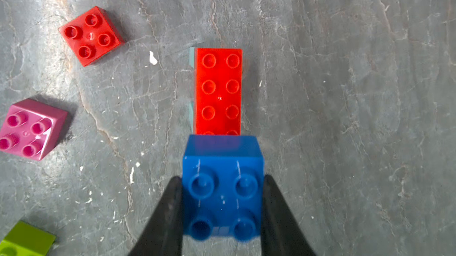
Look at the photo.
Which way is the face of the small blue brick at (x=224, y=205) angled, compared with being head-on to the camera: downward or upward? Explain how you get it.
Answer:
Normal (right, down, forward): (0.07, 0.21, -0.98)
Result: Down
